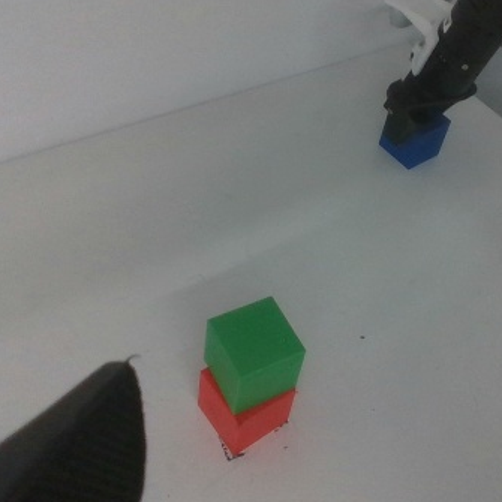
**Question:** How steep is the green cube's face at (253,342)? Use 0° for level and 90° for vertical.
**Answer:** 3°

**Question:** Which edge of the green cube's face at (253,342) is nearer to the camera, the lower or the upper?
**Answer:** lower

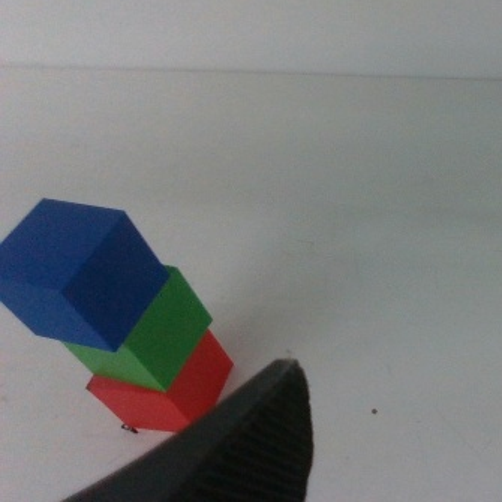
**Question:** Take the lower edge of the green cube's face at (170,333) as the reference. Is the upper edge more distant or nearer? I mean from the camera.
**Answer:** nearer

